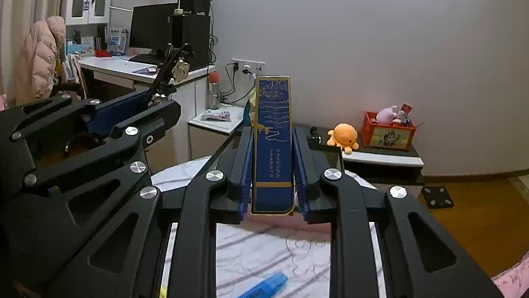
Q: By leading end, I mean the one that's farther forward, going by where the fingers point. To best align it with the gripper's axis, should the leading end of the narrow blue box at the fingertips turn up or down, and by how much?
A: turn it 33° down
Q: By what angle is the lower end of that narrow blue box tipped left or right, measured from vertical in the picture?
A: 1° left
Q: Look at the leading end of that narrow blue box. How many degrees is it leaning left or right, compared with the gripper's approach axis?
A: 2° right
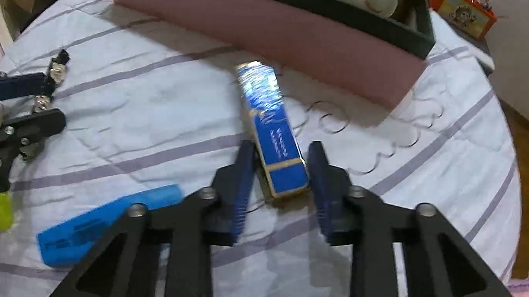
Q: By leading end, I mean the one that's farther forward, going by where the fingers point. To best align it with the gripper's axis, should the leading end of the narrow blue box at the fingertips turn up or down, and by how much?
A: turn it 49° down
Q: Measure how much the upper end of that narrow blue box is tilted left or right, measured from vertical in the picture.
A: 16° left
